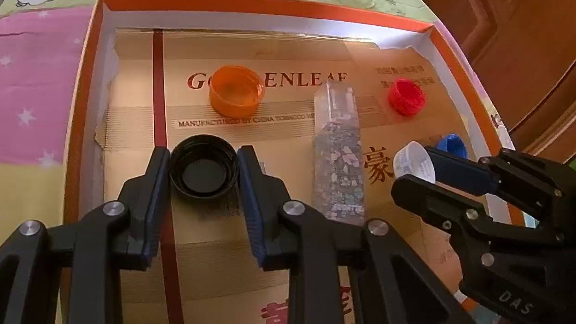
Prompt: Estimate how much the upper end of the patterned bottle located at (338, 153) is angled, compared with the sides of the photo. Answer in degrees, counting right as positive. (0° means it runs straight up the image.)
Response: -2

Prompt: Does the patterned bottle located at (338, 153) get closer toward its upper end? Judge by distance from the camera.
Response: No

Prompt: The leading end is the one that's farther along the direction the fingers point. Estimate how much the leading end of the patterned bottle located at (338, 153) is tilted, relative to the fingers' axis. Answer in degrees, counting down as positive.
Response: -38

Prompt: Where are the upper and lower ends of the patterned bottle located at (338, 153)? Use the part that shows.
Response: (333, 79) and (337, 227)

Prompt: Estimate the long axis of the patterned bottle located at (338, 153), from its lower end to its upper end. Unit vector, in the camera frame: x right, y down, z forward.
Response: (0.04, -0.93, 0.37)

